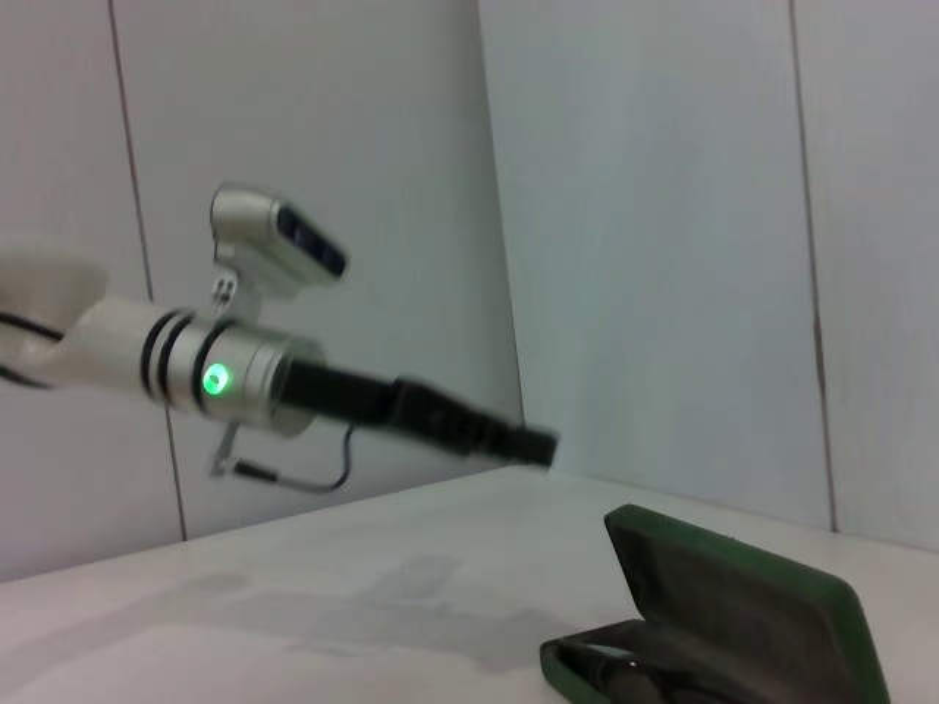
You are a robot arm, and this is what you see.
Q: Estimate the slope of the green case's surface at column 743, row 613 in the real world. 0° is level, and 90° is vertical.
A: 76°.
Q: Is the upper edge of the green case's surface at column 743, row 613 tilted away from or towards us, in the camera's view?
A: Towards us.
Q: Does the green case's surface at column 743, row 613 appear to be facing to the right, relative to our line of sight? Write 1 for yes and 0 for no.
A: 0
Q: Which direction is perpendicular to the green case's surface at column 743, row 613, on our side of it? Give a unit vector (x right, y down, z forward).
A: [-0.82, 0.36, -0.45]
